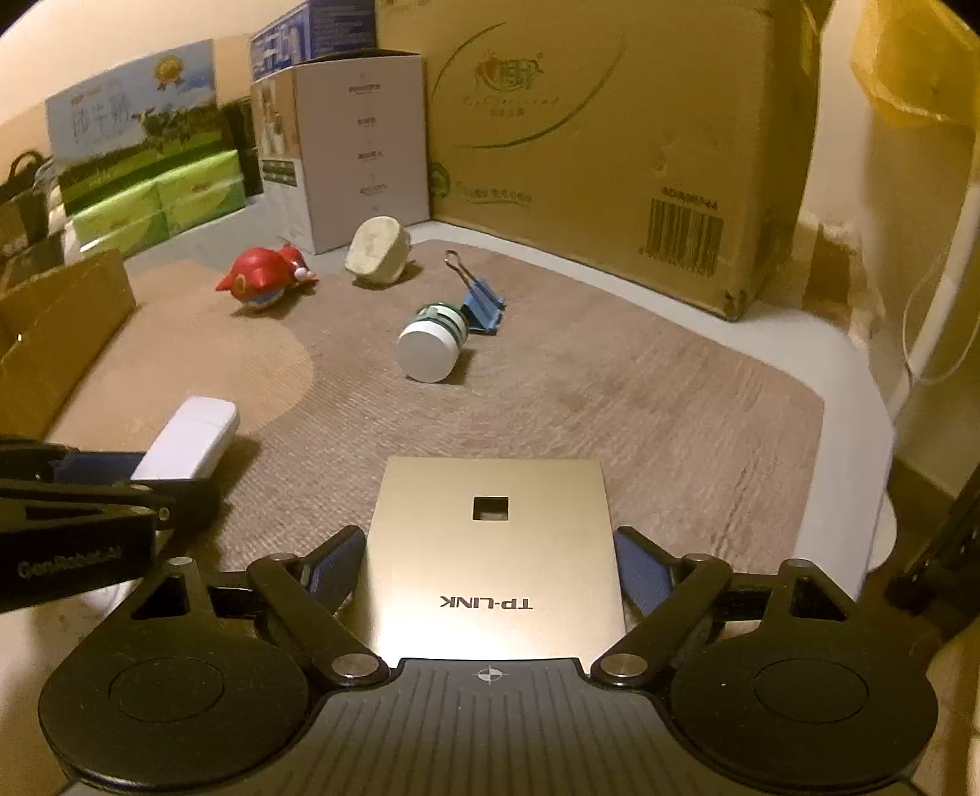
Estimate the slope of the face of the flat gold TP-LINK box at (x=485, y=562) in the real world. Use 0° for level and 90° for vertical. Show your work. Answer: Normal (right, down, forward): [-0.02, -0.78, -0.63]
Up: [-0.01, -0.77, -0.64]
Result: 1 deg
